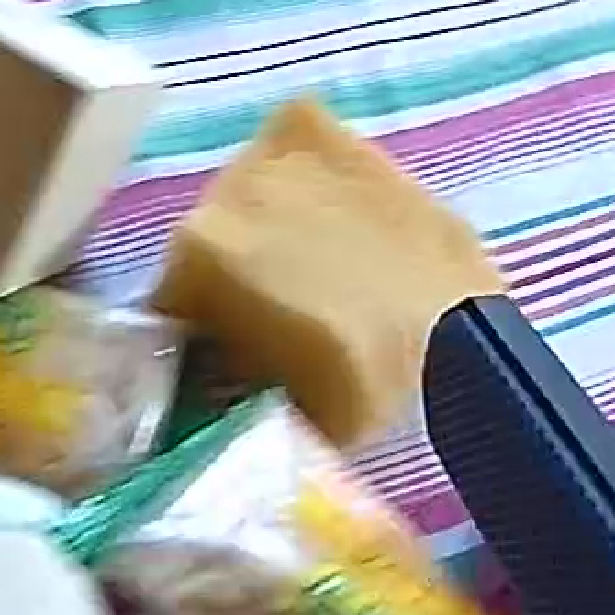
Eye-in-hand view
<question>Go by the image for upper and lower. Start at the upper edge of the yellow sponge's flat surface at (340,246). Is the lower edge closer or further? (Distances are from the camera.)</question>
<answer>Closer.</answer>
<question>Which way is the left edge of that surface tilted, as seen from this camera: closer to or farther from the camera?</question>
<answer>Closer.</answer>
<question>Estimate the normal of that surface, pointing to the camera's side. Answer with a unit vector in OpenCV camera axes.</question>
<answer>[0.32, -0.50, -0.81]</answer>
